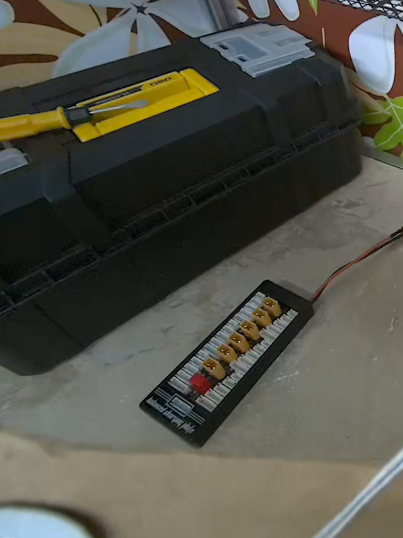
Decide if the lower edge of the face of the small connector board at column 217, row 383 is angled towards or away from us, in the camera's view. towards us
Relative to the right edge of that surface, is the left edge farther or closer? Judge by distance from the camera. farther
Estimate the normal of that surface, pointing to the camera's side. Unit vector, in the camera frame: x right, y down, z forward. (-0.33, -0.60, -0.73)
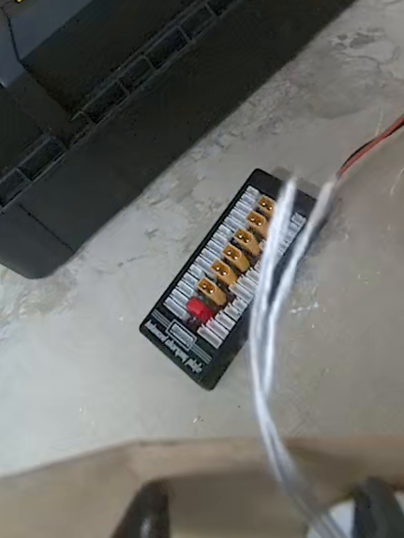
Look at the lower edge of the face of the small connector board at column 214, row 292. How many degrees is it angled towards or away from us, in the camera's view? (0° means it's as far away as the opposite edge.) 23° towards us
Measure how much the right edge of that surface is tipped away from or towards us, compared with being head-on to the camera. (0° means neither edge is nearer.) 23° towards us
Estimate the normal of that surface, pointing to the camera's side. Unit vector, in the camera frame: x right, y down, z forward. (-0.37, -0.39, -0.84)
